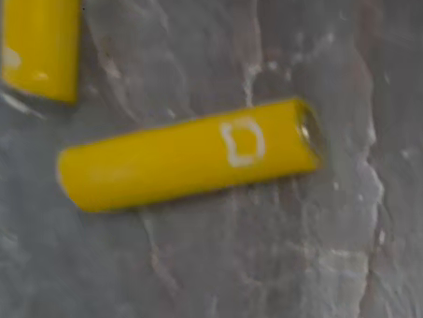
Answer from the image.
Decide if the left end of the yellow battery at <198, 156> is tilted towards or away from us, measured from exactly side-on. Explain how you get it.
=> Ends: left <63, 189>; right <317, 127>
Axis, right to left (right, down, forward): [-0.82, 0.25, 0.51]
Result: away from us
